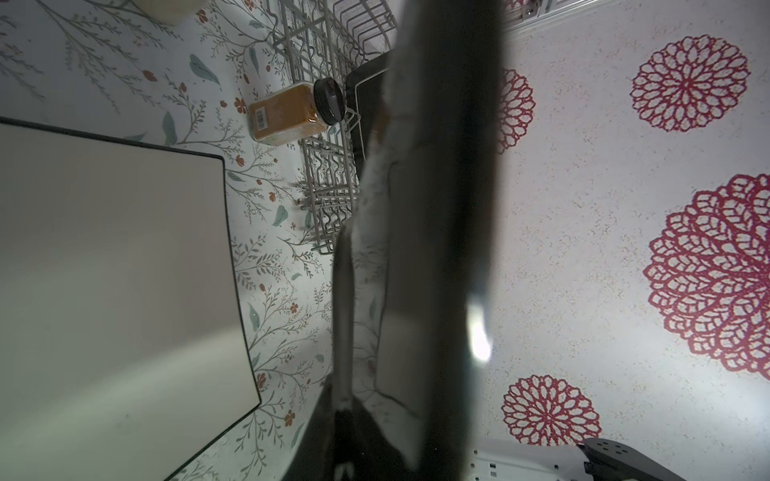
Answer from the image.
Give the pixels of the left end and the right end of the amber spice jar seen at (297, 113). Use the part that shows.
(249, 130) and (343, 97)
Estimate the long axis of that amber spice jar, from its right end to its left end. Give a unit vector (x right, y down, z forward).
x=-0.96, y=0.13, z=0.26
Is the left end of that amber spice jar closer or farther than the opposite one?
Farther
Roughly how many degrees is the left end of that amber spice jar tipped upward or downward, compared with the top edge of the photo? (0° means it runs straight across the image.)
19 deg downward
